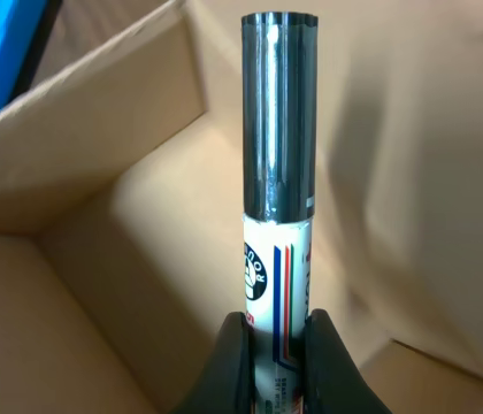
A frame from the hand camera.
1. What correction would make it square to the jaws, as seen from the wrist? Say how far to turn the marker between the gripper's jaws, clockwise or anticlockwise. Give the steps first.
Ends: upper <281, 13>; lower <276, 413>
Axis, lower to upper (right, down, forward): (-0.01, -0.98, -0.20)
Fingers: (0.09, -0.42, 0.90)
Result: 0 degrees
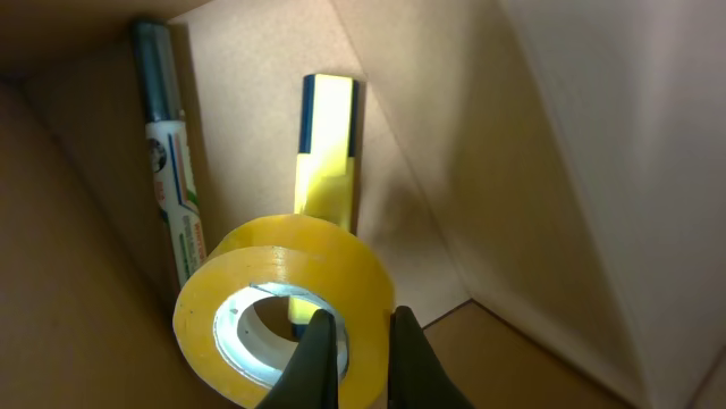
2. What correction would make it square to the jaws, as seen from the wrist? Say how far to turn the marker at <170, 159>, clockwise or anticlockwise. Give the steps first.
Ends: upper <145, 20>; lower <192, 283>
Axis, lower to upper (right, down, forward): (-0.12, -0.98, -0.13)
Fingers: (0.00, -0.42, 0.91)
Result: turn it 8 degrees clockwise
